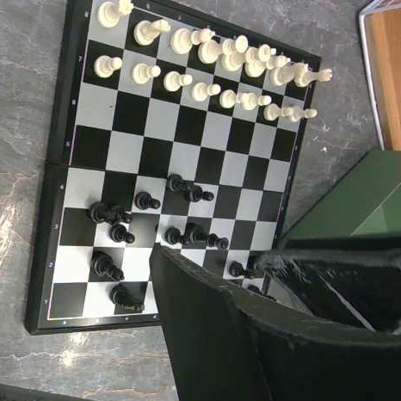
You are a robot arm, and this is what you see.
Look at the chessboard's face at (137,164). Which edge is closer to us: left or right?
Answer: left
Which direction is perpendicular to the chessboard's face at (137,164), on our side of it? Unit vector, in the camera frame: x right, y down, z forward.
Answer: (0.69, 0.18, -0.71)
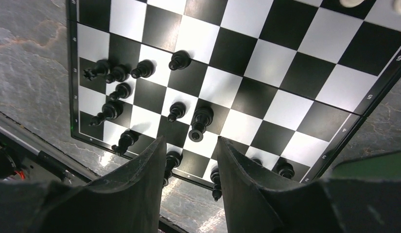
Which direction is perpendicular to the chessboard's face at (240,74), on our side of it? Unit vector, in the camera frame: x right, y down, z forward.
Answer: (-0.19, 0.44, -0.88)
